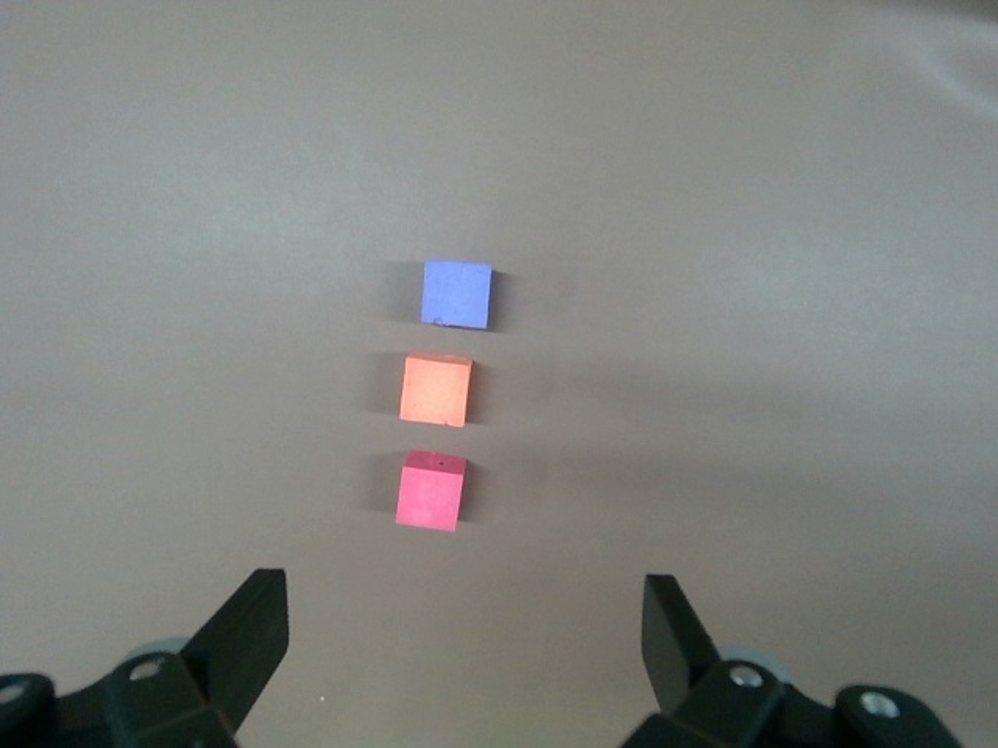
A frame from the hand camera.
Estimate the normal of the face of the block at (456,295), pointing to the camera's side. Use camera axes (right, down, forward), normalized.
[0.07, 0.11, -0.99]
